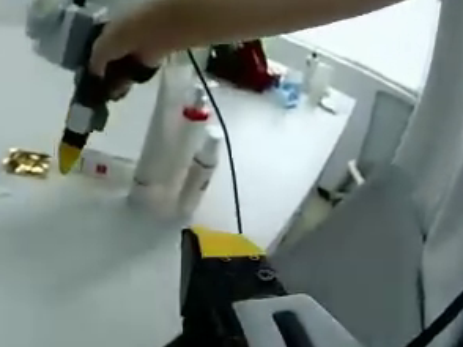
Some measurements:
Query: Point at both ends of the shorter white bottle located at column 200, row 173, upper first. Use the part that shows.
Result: column 218, row 129 and column 180, row 216
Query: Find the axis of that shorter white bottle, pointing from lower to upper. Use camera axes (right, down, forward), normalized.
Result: x=0.39, y=-0.81, z=-0.43
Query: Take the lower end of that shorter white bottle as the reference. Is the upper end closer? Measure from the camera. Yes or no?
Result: yes
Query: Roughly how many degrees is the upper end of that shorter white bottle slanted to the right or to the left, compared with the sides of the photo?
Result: to the right by 24 deg
